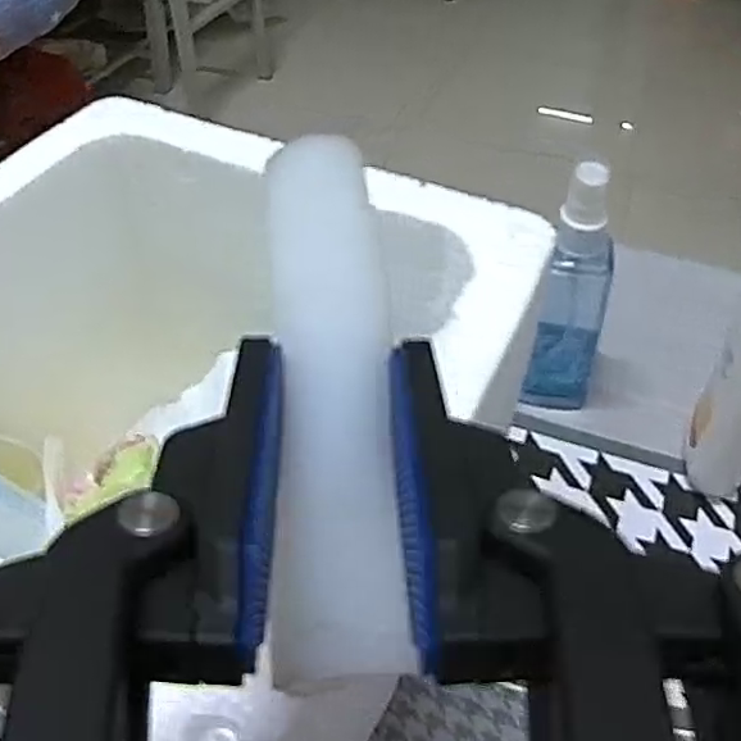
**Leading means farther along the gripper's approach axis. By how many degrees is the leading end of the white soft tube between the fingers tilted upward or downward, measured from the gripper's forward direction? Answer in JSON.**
{"direction": "up", "degrees": 28}

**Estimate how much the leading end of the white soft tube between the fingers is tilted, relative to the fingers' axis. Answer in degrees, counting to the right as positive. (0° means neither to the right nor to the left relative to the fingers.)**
-2

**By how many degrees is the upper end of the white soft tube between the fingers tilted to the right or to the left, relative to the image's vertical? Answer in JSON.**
{"direction": "left", "degrees": 2}

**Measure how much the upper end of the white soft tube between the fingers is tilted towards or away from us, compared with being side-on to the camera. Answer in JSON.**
{"direction": "away", "degrees": 33}

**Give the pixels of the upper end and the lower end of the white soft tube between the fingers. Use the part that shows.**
323,137 and 345,690

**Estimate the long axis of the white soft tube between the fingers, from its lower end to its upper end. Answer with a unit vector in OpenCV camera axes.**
(-0.06, -0.85, 0.52)

